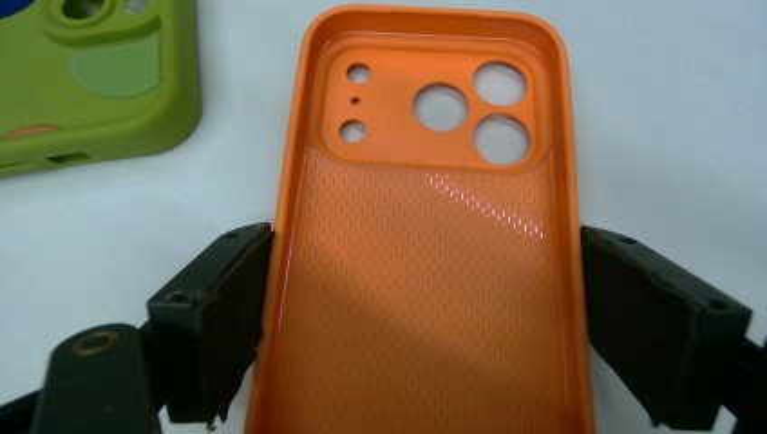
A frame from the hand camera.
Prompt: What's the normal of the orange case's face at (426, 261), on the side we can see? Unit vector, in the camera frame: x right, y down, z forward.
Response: x=0.00, y=-0.31, z=-0.95

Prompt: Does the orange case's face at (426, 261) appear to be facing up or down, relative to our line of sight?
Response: up

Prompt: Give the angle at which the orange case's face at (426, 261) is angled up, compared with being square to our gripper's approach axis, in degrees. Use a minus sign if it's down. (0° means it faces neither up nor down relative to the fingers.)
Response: 36

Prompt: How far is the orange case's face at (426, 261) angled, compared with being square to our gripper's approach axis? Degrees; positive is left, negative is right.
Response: 1

